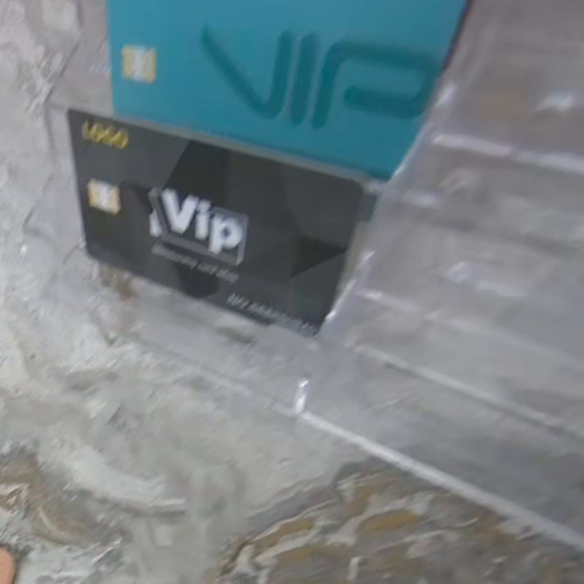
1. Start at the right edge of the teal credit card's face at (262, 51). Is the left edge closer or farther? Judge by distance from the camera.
Farther.
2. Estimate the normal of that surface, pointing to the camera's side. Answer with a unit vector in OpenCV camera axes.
(-0.34, 0.32, -0.88)
